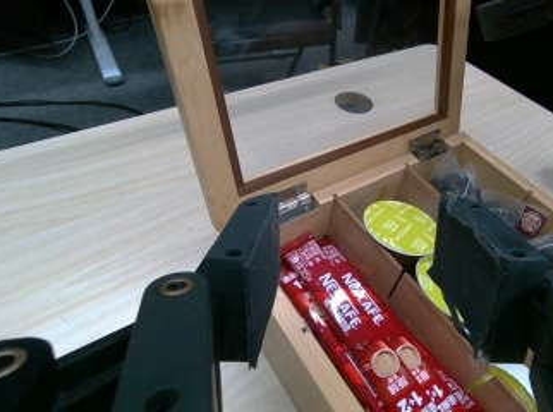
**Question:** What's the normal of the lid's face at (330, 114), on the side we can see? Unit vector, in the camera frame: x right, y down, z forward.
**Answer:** (0.48, 0.25, -0.84)

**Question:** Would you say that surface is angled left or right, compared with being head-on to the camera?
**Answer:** Right

